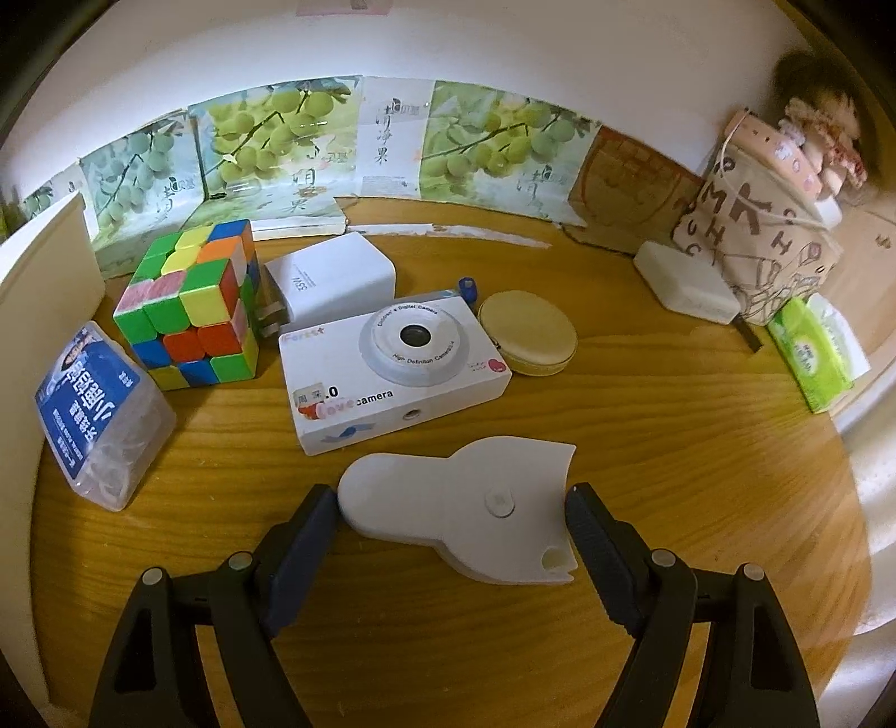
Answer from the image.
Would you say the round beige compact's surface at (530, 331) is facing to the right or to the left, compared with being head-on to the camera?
To the right
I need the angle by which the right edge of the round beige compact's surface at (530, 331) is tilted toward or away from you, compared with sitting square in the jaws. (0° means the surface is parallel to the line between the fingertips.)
Away from me by 9 degrees
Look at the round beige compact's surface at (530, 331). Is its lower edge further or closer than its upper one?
Closer
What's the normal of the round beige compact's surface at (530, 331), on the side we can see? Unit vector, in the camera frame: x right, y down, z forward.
x=0.15, y=-0.58, z=-0.80
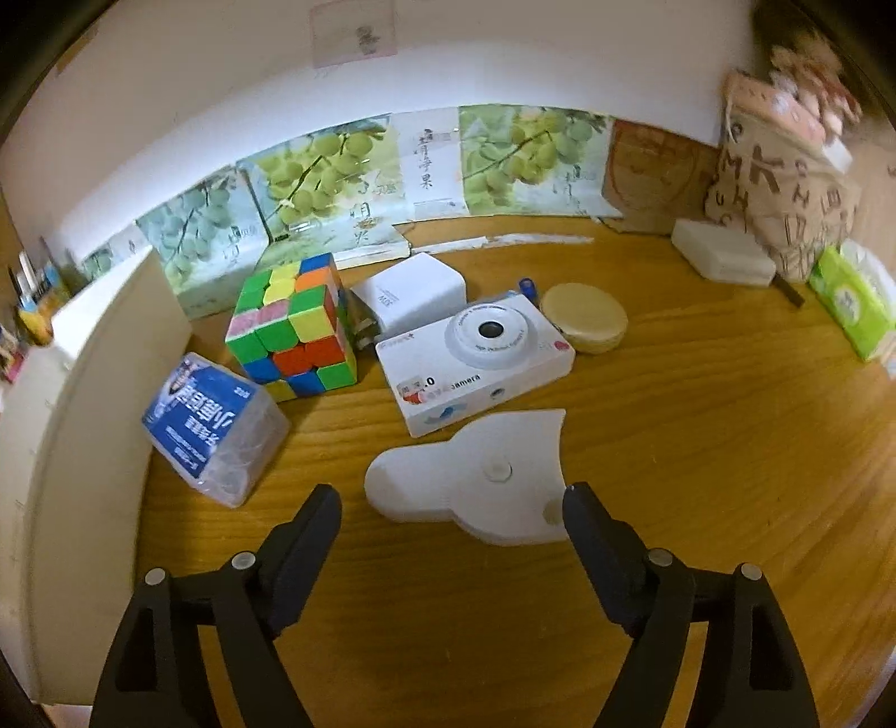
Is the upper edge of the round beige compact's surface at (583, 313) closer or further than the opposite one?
Further
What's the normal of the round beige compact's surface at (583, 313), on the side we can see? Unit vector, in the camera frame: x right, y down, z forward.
x=-0.09, y=-0.62, z=-0.78
